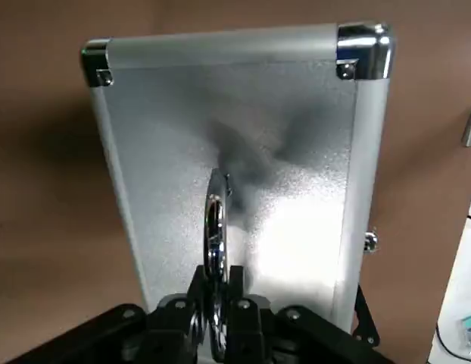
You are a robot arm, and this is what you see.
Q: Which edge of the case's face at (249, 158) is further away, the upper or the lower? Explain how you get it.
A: Normal (right, down, forward): [-0.16, 0.42, -0.89]
Result: Lower.
